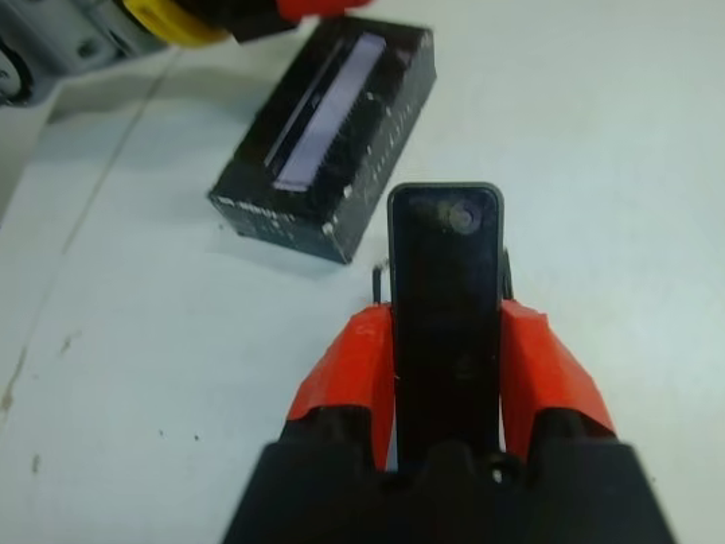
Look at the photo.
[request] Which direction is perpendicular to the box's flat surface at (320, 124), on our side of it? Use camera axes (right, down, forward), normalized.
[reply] (-0.22, -0.50, -0.84)
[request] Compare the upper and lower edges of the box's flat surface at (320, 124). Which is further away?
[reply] Upper
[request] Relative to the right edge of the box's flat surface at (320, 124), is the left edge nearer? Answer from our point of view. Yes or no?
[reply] No
